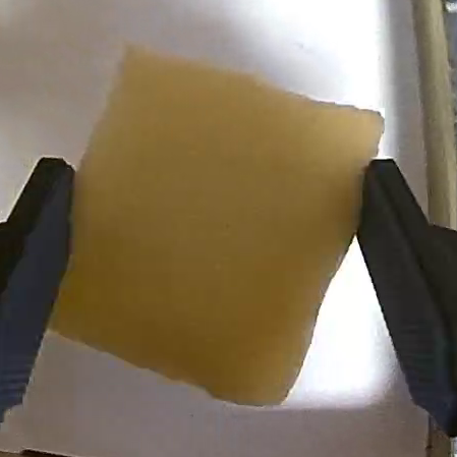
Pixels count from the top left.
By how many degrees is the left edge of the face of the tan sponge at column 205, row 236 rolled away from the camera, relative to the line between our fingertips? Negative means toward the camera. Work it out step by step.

Normal (right, down, forward): x=-0.09, y=-0.04, z=-1.00
Line between the fingertips: x=1.00, y=0.00, z=0.03
Result: 7

